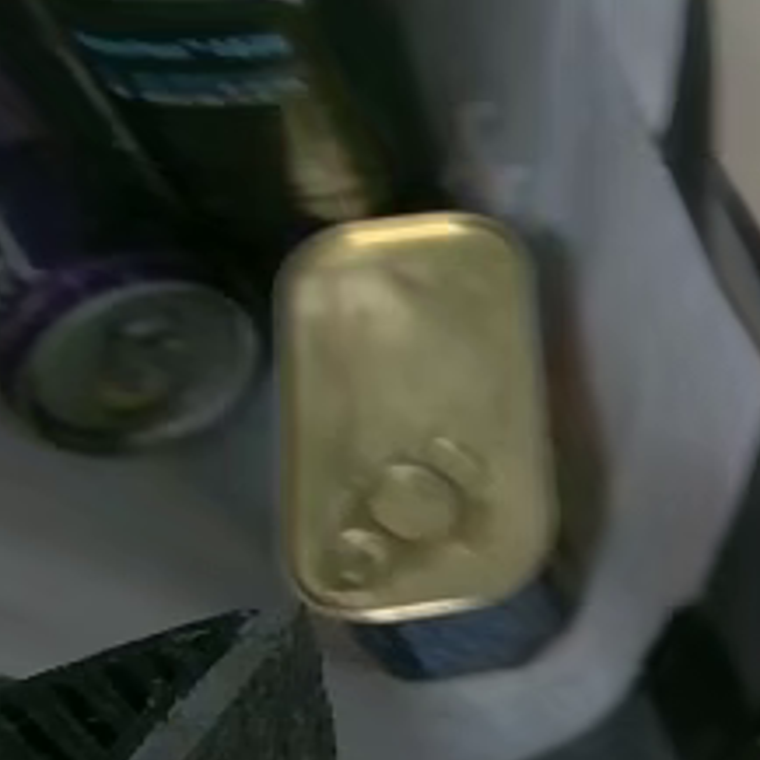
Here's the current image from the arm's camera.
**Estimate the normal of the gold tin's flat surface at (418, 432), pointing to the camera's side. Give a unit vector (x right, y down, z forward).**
[-0.23, -0.50, -0.84]

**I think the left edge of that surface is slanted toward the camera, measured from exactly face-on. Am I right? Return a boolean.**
false

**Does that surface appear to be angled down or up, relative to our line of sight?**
up

